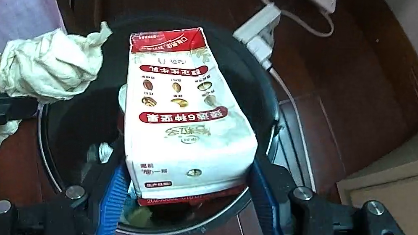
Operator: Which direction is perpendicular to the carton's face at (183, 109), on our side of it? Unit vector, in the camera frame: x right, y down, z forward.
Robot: x=0.07, y=-0.73, z=-0.67
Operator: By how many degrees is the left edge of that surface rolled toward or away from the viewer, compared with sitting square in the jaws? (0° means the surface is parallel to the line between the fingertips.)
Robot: Toward the viewer by 1 degree
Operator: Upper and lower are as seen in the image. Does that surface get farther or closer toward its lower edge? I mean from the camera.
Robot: Closer
